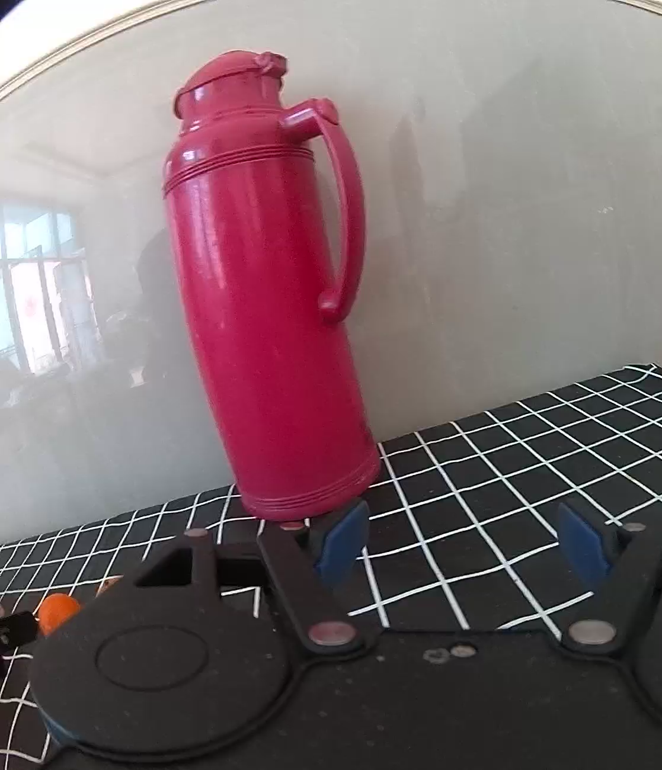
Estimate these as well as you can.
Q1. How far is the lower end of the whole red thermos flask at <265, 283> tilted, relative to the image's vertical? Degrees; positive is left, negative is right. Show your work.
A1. Ends: lower <321, 515>; upper <245, 49>
Result: -9

